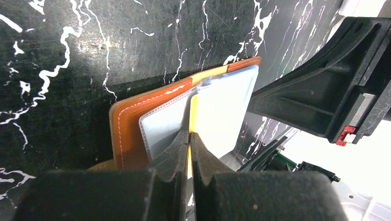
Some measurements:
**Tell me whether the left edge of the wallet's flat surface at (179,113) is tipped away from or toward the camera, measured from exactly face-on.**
toward the camera

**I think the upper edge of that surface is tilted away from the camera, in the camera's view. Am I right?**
no

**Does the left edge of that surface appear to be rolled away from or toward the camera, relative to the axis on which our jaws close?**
toward the camera

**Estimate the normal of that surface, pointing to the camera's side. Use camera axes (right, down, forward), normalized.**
x=0.71, y=0.40, z=-0.58

